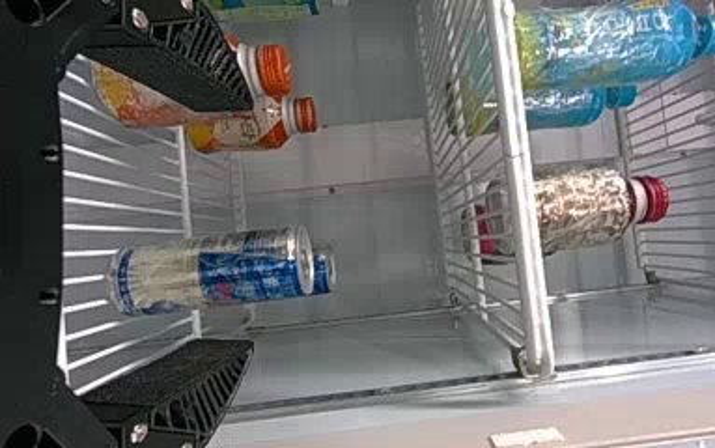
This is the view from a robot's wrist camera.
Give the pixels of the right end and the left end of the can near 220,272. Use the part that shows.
313,260 and 110,286
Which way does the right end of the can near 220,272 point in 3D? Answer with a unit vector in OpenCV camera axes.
(0.99, -0.13, -0.10)
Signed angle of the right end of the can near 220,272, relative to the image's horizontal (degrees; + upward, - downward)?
7
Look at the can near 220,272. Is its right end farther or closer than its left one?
closer
